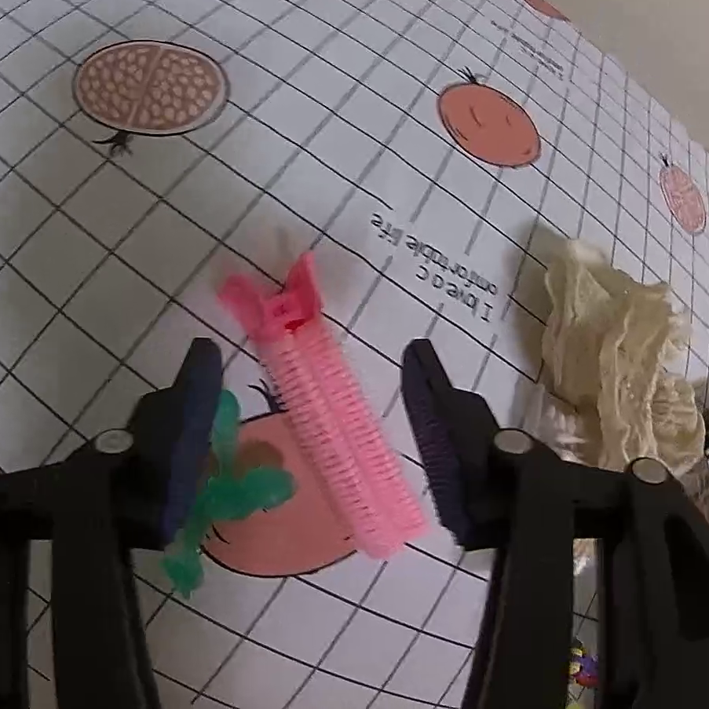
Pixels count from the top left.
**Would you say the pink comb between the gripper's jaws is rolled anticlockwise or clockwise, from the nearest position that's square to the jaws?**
Anticlockwise

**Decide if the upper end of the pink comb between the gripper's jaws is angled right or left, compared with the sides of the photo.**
Left

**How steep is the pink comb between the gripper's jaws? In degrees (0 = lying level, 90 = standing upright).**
5°

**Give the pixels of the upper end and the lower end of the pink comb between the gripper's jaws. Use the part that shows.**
(256, 265) and (401, 549)

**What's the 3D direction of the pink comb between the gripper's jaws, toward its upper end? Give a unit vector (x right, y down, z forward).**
x=-0.46, y=-0.88, z=0.12

